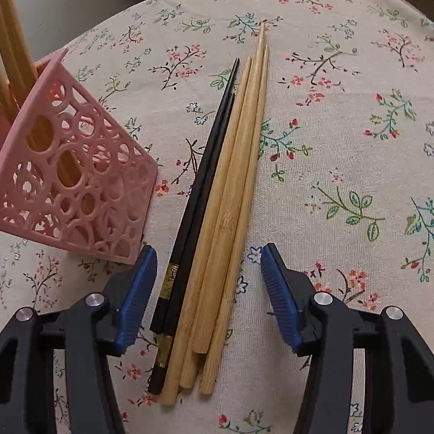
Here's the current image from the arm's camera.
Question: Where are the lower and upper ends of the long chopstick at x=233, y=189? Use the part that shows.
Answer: x=196, y=352 and x=263, y=24

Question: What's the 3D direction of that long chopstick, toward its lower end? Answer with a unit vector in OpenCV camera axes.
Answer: x=-0.21, y=0.95, z=-0.23

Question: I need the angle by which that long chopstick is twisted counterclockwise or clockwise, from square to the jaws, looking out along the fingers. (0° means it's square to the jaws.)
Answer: 15 degrees CW.

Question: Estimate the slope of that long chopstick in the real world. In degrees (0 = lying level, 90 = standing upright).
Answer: 1 degree.

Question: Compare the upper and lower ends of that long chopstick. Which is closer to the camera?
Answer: Lower.

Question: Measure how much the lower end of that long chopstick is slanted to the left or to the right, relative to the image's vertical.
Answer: 11 degrees left.

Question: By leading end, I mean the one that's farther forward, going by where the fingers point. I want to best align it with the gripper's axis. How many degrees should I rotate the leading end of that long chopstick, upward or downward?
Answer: Turn it 56 degrees down.

